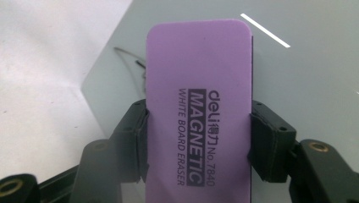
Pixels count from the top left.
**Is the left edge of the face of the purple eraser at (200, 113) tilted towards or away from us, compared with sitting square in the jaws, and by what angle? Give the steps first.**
Normal (right, down, forward): [-0.12, -0.03, -0.99]
Line between the fingertips: [1.00, 0.01, 0.01]
Result: 7 deg away

